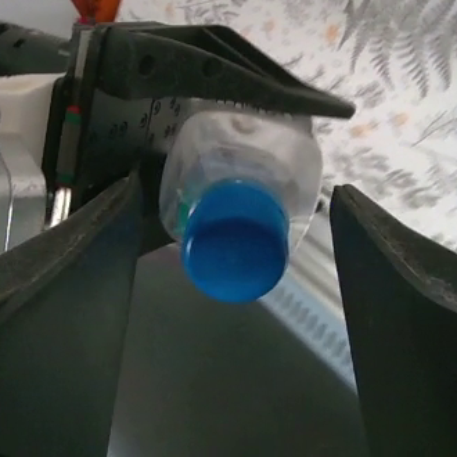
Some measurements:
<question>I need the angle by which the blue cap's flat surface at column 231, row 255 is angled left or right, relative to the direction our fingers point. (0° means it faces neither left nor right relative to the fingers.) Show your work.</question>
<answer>Normal (right, down, forward): [-0.09, 0.43, -0.90]
Fingers: [0.02, -0.87, 0.49]
Result: Left by 5 deg</answer>
